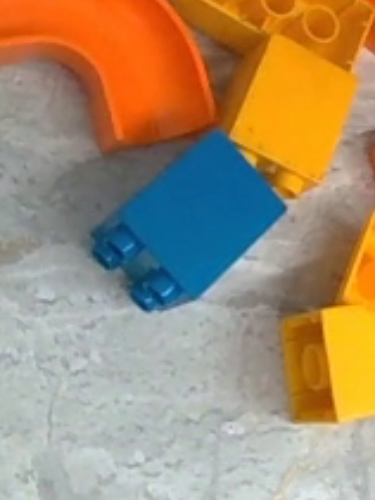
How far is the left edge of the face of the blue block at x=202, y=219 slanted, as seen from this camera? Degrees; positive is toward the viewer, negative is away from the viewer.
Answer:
17
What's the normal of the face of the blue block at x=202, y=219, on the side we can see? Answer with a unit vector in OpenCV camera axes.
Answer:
(0.28, -0.13, -0.95)
